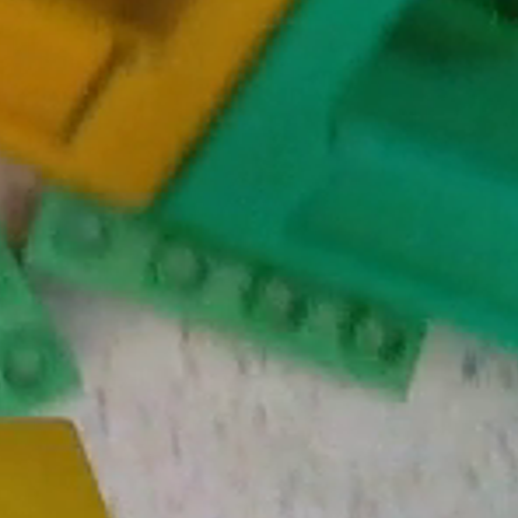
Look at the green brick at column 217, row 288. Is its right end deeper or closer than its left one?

deeper

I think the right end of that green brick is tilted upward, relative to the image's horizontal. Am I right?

no

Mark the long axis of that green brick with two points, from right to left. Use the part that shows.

column 416, row 361 and column 35, row 221

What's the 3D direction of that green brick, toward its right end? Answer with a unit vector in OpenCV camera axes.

x=0.90, y=0.33, z=0.27

